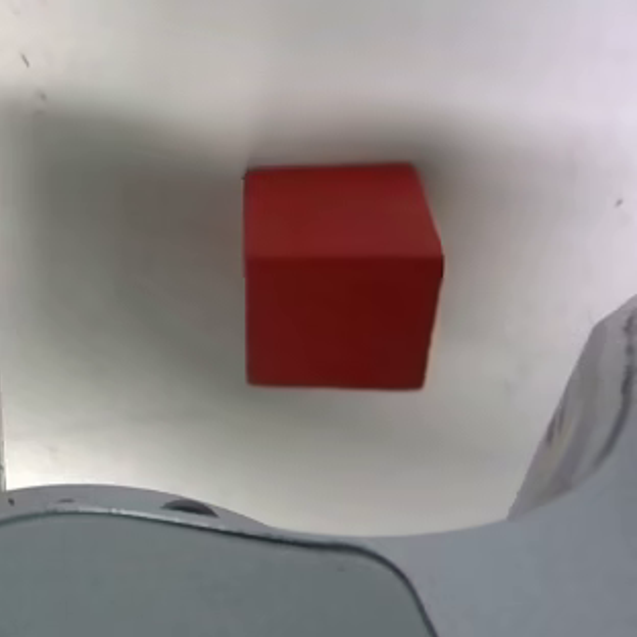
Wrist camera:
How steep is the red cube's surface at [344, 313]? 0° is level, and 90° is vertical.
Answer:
5°
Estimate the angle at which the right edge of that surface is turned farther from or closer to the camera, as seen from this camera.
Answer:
7° farther
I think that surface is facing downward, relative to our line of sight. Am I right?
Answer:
yes
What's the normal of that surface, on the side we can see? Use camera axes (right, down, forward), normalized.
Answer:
[0.08, 0.59, -0.81]
